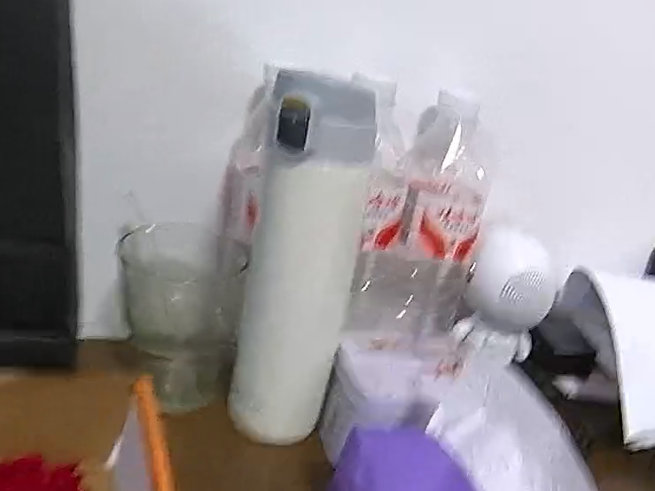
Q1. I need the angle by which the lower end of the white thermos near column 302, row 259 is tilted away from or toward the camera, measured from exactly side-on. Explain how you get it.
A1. Ends: lower column 270, row 445; upper column 319, row 73
Axis, upper to lower (right, down, forward): (-0.15, 0.90, 0.40)
Result: Away by 27°.

